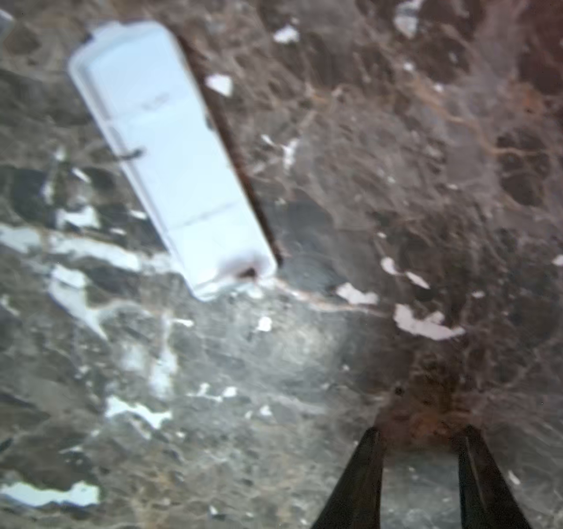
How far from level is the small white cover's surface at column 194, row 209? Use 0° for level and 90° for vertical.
4°
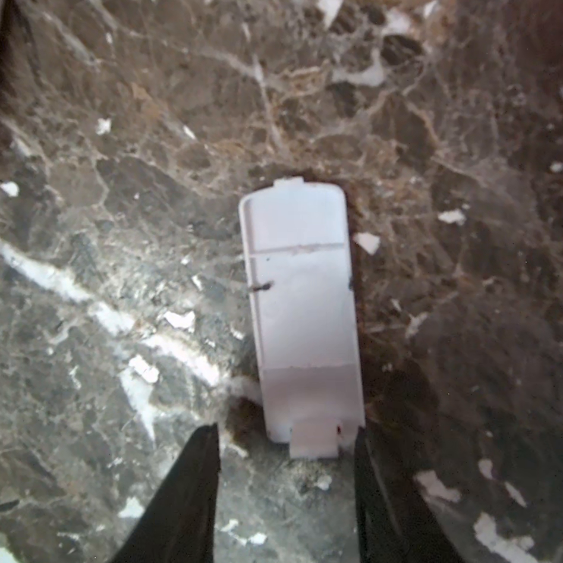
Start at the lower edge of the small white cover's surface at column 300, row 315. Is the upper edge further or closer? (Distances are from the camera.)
closer
